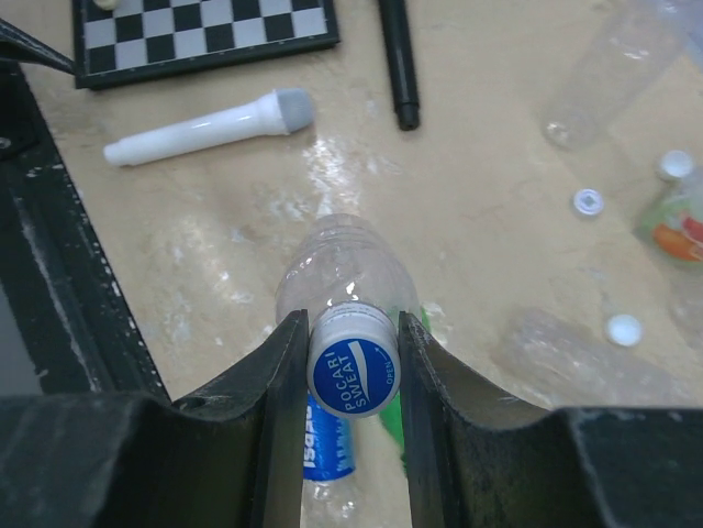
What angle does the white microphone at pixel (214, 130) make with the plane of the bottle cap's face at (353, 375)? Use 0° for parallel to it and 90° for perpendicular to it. 6 degrees
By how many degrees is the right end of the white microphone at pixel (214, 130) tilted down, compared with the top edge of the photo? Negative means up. -15
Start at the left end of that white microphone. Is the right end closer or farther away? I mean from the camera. closer
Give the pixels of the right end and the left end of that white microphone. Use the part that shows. (312, 105) and (106, 159)
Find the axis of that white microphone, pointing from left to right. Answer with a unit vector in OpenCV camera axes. [0.97, -0.21, -0.10]
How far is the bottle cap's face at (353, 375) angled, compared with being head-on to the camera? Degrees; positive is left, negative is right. -3
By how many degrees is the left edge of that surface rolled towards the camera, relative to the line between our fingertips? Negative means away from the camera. 4
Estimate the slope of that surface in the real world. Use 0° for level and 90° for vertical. 23 degrees
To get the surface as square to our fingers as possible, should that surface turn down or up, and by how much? turn it down by 39 degrees
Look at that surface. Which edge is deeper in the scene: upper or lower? lower
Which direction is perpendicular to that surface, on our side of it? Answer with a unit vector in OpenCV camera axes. [0.04, 0.18, -0.98]
